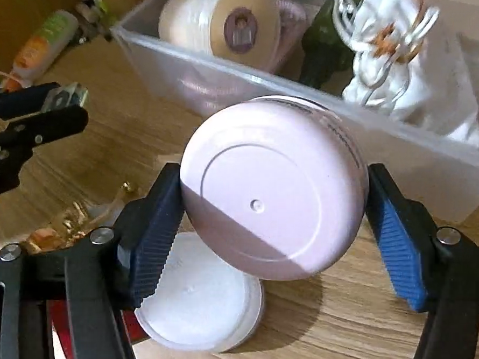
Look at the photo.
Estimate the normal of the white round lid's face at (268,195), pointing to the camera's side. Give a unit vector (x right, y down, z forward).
[-0.47, 0.31, -0.83]
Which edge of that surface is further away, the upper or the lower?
The lower edge
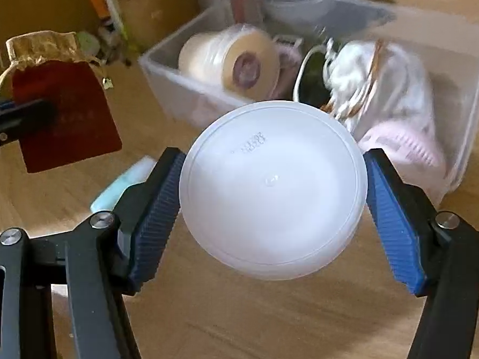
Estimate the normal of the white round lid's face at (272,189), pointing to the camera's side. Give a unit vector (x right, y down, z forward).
[-0.23, -0.37, -0.90]
